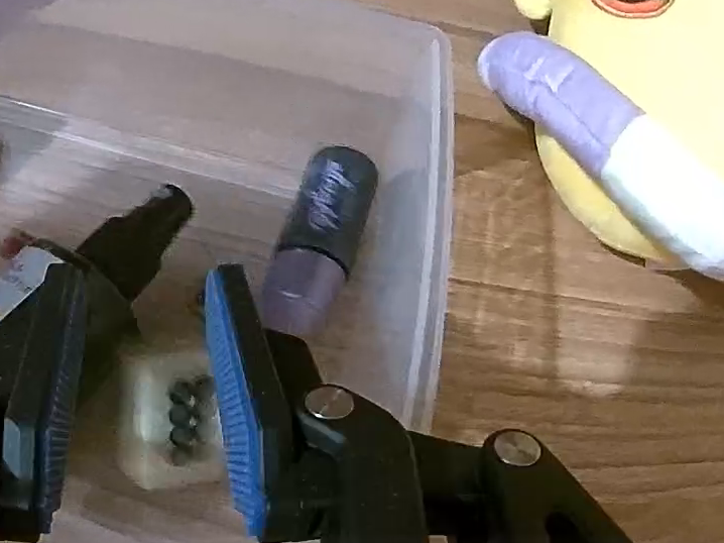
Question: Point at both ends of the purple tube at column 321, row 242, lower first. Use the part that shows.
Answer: column 286, row 334 and column 354, row 148

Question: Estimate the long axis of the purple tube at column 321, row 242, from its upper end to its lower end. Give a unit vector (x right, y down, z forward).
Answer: (-0.27, 0.86, -0.43)

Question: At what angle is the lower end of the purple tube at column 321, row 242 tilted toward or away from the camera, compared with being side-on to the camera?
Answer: 28° toward

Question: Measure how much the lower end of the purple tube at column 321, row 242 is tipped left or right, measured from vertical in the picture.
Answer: 20° left

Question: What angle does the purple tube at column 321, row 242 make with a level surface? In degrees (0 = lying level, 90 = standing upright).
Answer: 11°

